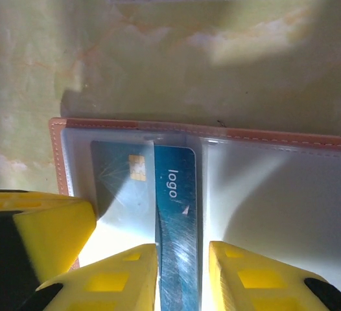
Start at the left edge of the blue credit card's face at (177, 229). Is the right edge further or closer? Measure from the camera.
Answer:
Closer
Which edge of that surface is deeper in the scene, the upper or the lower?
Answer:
Lower
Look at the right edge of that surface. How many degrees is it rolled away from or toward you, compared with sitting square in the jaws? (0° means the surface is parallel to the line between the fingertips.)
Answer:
Toward by 23°
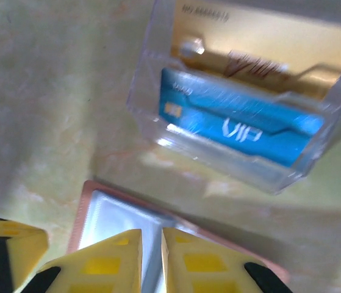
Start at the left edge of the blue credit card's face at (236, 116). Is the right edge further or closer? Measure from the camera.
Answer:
Closer
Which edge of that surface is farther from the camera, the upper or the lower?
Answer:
Lower
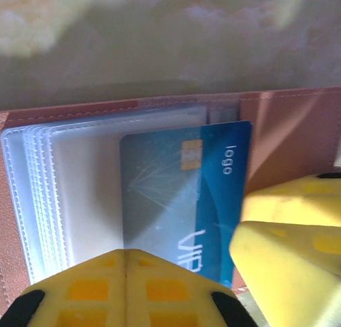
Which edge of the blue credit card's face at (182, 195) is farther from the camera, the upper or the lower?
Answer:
Lower
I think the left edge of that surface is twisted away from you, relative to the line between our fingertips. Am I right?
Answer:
Nope
